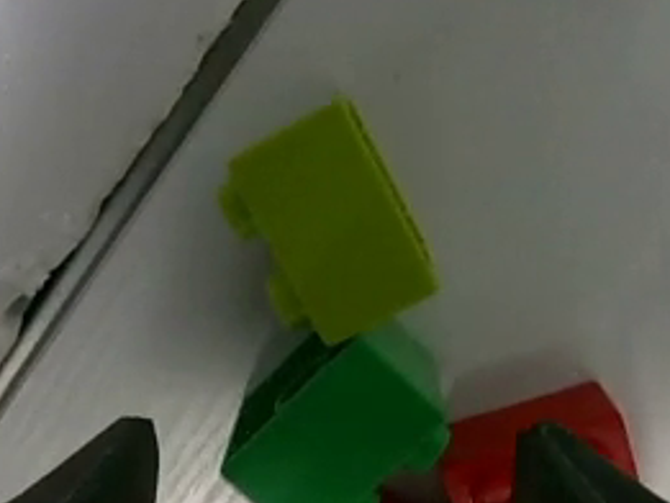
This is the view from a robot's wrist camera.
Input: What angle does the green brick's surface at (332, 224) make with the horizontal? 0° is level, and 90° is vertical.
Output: 2 degrees
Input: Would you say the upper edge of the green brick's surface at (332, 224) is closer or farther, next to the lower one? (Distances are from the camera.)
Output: closer
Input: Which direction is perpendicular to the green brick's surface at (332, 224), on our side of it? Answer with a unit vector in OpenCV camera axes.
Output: x=-0.02, y=0.20, z=-0.98
